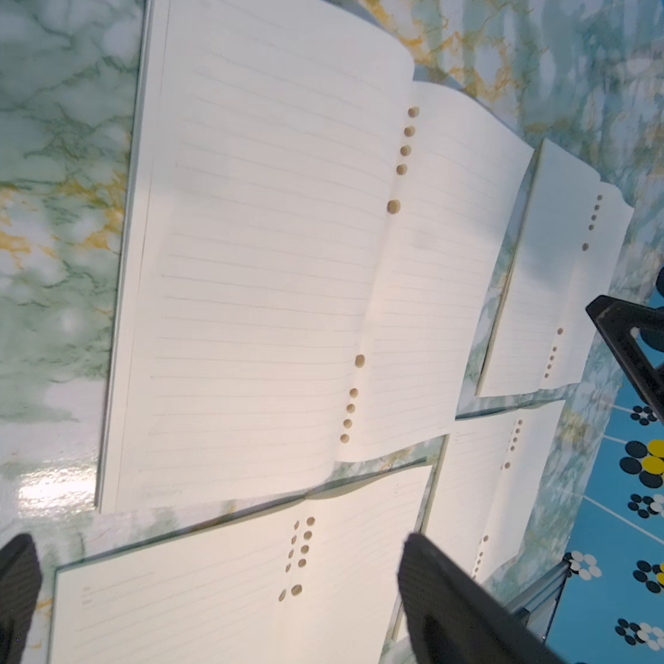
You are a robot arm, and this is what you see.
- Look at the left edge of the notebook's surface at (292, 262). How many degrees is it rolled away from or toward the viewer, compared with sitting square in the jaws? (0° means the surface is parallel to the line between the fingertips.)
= 31 degrees toward the viewer
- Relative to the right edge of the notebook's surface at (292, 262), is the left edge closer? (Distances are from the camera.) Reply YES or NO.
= YES
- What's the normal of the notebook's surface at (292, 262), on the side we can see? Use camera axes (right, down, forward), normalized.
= (0.74, 0.22, -0.63)
